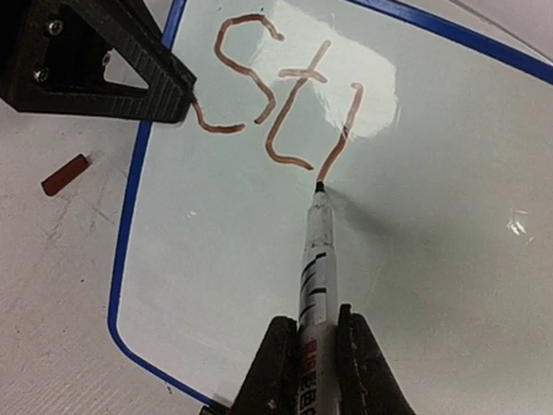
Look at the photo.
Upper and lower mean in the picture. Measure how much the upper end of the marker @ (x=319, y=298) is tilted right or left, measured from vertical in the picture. Right by 1°.
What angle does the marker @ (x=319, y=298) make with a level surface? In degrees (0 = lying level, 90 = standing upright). 27°.
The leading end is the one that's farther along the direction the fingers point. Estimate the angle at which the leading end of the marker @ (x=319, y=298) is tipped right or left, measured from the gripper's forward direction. Right by 1°.
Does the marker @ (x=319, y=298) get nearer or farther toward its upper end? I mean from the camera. Farther.
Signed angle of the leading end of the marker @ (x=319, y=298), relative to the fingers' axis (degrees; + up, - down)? -6
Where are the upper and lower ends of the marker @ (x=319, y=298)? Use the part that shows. (x=320, y=182) and (x=317, y=414)
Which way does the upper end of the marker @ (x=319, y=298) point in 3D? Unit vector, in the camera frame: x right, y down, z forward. (0.10, -0.53, 0.84)
